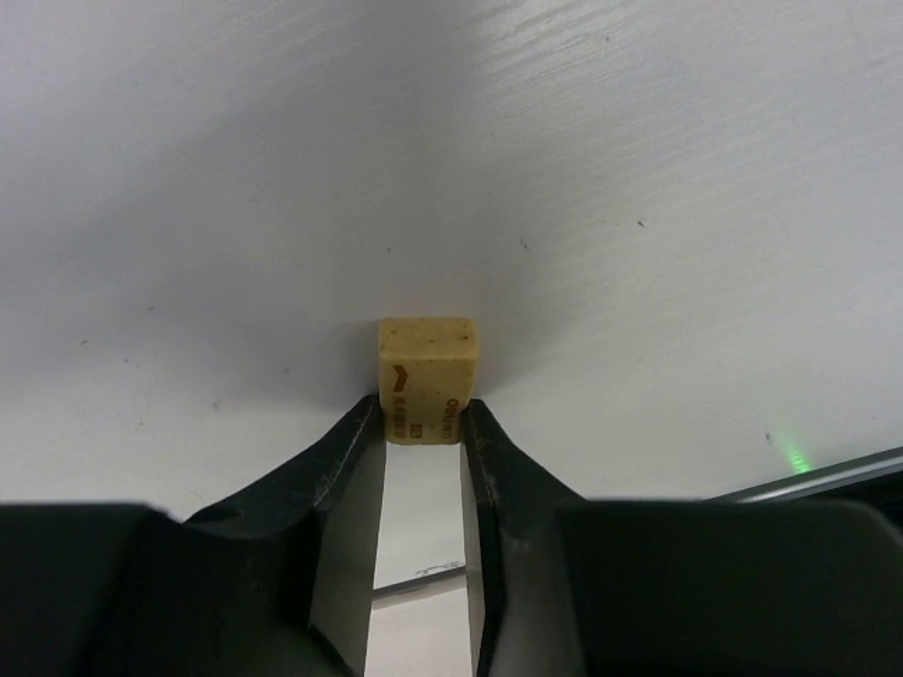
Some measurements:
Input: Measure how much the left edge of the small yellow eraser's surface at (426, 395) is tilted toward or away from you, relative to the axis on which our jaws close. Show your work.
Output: Normal (right, down, forward): x=0.06, y=0.72, z=-0.69
Line between the fingertips: x=1.00, y=0.00, z=0.01
Result: toward by 3°
